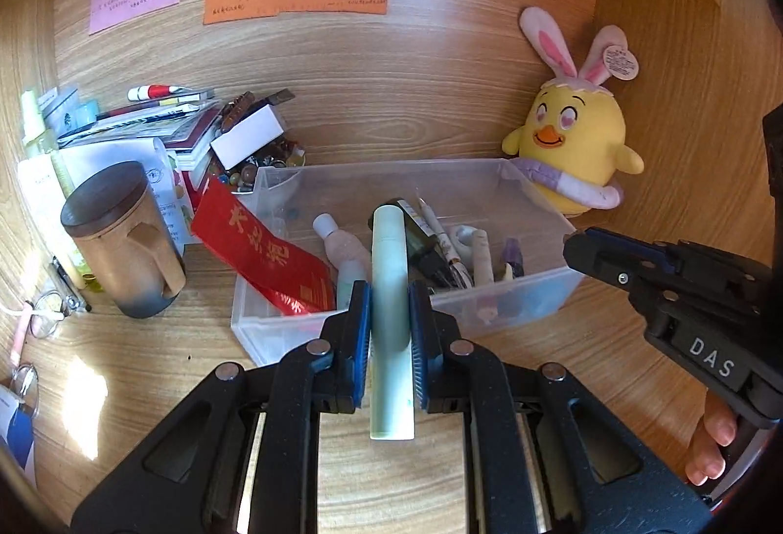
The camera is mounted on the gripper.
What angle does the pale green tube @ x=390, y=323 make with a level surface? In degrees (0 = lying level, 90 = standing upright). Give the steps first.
Ends: upper x=388, y=204; lower x=393, y=440
Axis, lower to upper (right, down, forward): [-0.02, -0.91, 0.41]
Up: [0.07, -0.66, -0.74]
Result: 17°
